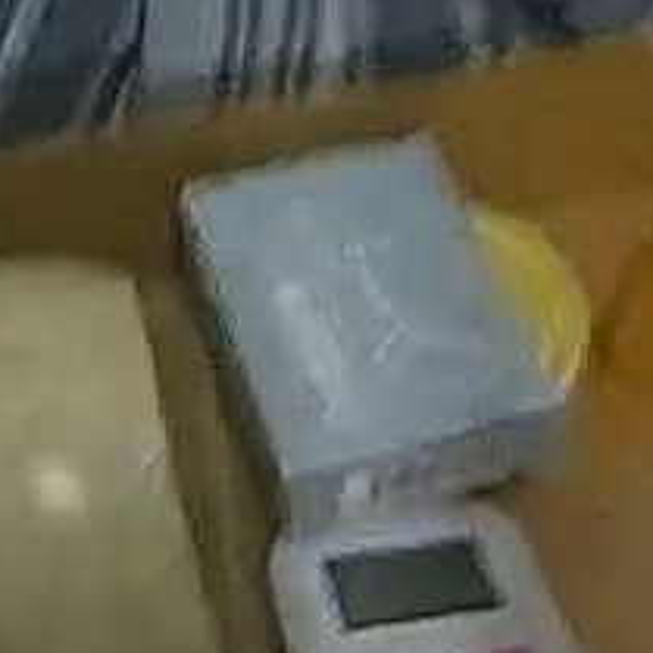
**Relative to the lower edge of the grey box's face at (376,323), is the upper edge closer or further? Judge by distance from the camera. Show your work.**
Normal (right, down, forward): x=0.04, y=-0.58, z=-0.81
Result: Further

